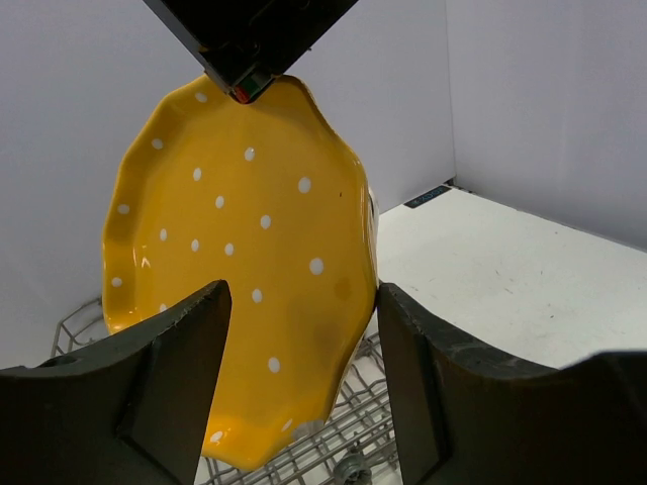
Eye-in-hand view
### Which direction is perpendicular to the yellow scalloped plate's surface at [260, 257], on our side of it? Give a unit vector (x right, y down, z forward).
x=-0.54, y=-0.01, z=-0.84

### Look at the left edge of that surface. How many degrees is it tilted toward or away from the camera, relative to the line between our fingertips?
away by 33 degrees

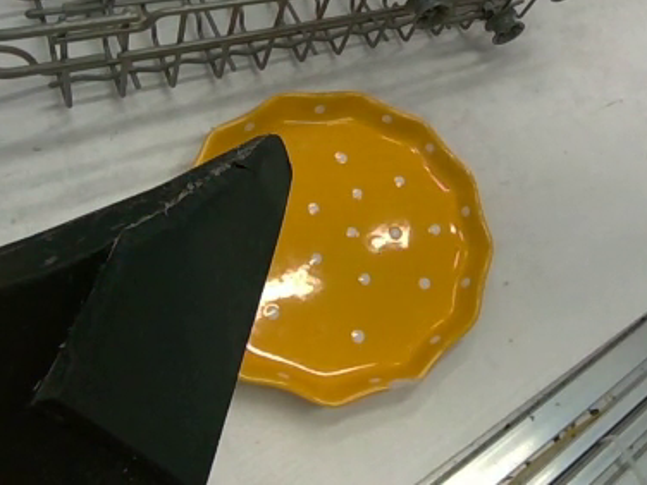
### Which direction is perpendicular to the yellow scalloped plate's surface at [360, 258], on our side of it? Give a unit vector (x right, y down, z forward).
x=0.20, y=-0.32, z=-0.93

